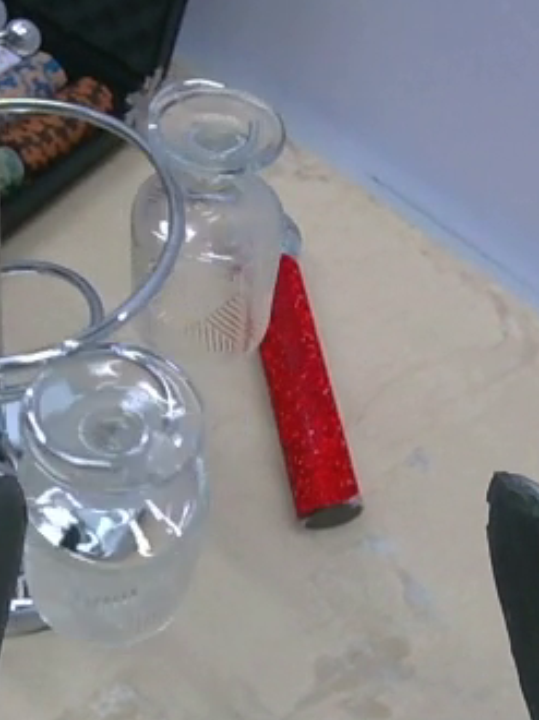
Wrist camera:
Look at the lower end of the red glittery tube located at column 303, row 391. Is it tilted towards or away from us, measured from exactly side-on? towards
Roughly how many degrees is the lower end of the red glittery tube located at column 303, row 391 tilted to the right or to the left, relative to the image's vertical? 11° right
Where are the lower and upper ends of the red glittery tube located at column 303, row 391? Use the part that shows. column 330, row 526 and column 277, row 257
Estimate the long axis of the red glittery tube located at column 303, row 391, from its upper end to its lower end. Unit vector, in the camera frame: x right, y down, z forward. [0.15, 0.84, -0.52]
